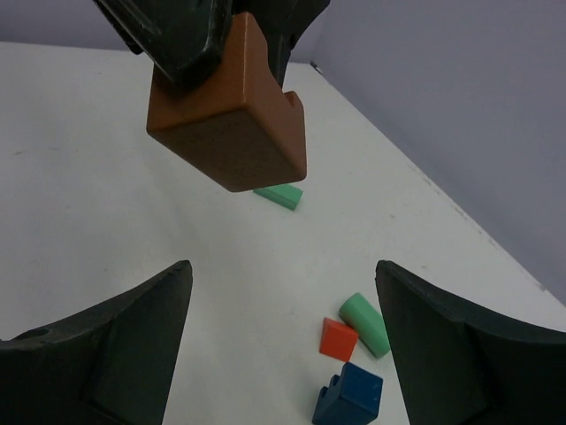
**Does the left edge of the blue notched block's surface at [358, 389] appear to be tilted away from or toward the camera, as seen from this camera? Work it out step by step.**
Normal (right, down, forward): [0.24, -0.68, -0.69]
Result: Toward the camera

